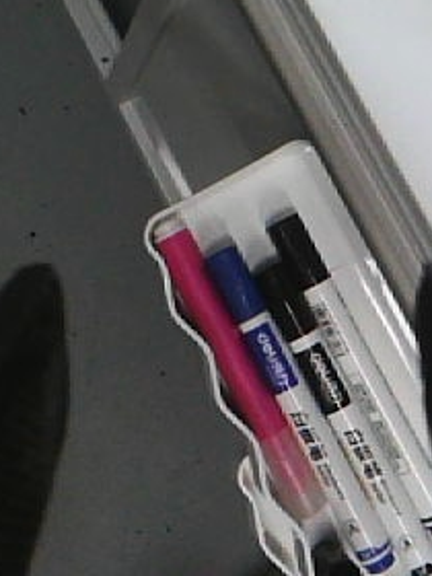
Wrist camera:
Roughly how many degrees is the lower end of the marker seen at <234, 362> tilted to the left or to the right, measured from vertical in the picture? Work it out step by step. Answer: Ends: lower <313, 513>; upper <161, 223>
Result: to the right by 28°
